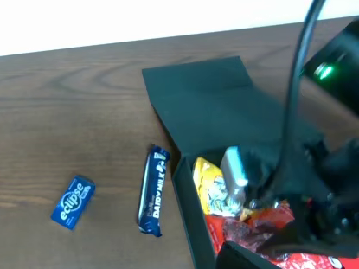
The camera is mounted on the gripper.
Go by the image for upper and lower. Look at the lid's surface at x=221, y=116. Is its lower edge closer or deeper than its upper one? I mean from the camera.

Closer.

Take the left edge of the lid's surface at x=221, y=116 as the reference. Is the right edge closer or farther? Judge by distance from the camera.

Farther.

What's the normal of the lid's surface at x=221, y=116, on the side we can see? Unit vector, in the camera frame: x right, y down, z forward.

x=0.07, y=-0.84, z=-0.54

